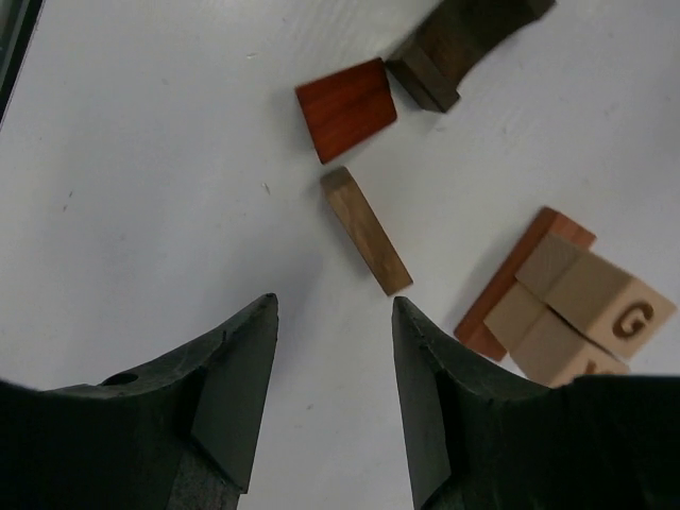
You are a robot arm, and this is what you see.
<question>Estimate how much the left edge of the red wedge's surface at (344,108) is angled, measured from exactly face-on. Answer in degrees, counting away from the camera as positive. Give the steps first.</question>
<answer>Normal (right, down, forward): (0.74, 0.04, -0.67)
Result: -50</answer>
